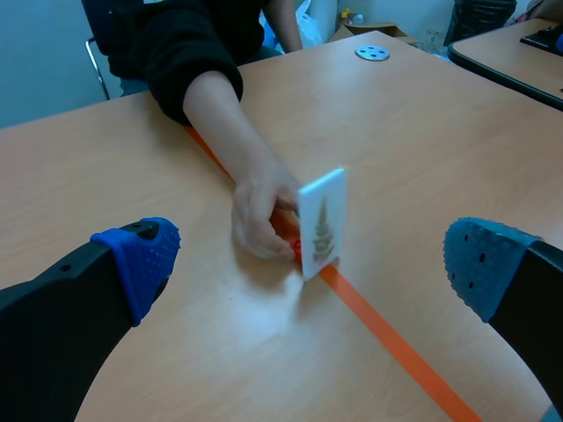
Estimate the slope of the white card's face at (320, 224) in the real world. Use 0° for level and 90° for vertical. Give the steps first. Normal (right, down, forward): (0.65, 0.46, -0.60)
Up: (0.04, -0.69, -0.72)
Result: 82°.
